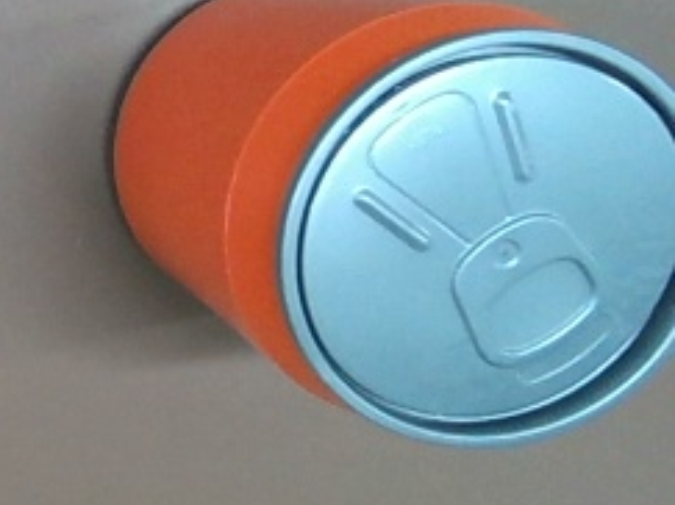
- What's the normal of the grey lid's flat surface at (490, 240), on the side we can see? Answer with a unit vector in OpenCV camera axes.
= (0.43, 0.29, -0.85)
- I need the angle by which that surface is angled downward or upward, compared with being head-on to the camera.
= Down by 19°
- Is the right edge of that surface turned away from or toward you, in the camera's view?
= Away
